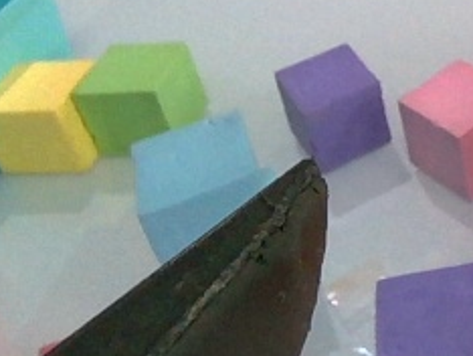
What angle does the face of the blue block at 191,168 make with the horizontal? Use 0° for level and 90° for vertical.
3 degrees.
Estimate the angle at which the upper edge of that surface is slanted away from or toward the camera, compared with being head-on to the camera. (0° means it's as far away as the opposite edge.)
Away by 47 degrees.
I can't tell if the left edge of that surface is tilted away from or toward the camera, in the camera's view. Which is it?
Away.
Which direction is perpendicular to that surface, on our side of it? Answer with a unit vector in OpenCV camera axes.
[-0.26, -0.69, -0.68]
